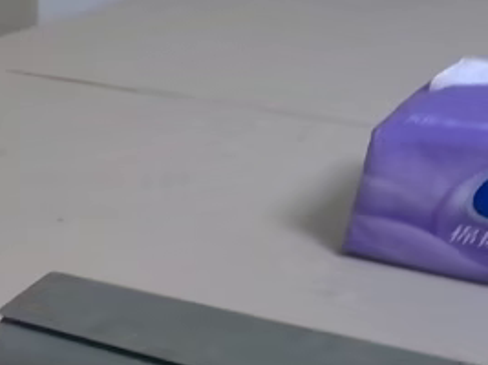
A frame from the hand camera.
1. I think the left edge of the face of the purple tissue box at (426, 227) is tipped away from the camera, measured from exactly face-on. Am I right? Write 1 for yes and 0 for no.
1
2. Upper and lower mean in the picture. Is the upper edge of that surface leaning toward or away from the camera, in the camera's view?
toward
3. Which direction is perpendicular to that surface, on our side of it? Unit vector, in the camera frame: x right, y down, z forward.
[-0.42, 0.31, -0.85]
